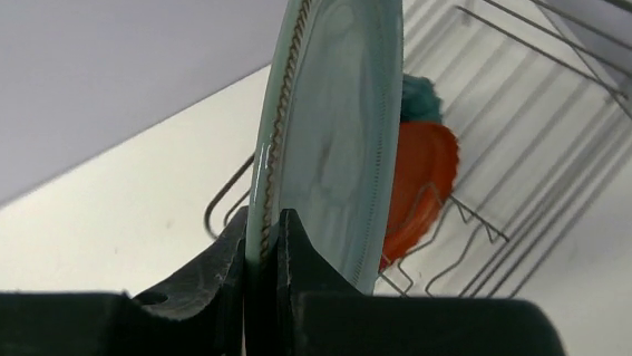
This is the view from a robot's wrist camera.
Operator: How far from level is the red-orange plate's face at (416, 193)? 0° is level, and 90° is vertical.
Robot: 60 degrees.
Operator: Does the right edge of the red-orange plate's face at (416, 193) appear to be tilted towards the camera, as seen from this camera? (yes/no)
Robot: No.
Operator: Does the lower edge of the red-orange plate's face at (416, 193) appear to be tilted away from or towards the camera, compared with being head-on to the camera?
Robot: Away.
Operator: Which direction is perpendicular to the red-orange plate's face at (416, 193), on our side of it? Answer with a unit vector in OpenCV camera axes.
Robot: x=0.45, y=0.47, z=-0.76
